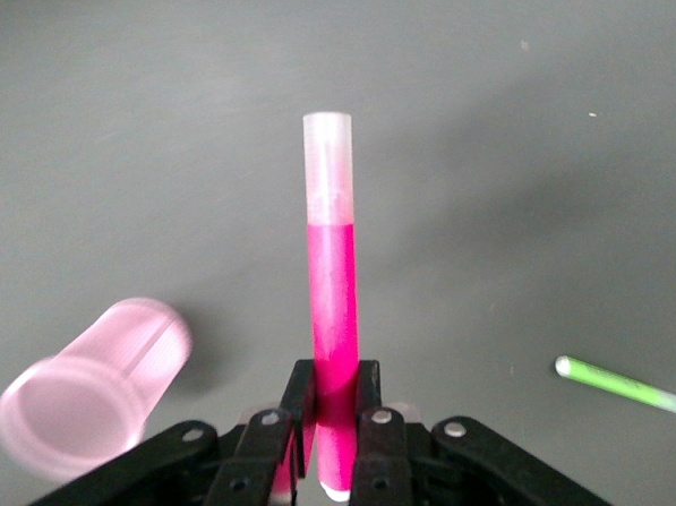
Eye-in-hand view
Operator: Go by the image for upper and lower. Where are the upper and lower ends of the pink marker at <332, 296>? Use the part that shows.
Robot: <327, 113> and <339, 498>
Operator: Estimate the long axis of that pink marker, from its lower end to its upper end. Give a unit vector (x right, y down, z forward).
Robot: [-0.03, -0.99, -0.13]
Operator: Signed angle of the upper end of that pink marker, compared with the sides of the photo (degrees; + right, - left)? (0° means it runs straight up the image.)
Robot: -2
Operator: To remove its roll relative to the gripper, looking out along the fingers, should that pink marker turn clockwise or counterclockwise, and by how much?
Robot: 0°
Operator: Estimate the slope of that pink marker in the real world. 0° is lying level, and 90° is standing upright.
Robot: 12°
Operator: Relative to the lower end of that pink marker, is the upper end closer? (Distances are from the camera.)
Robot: yes
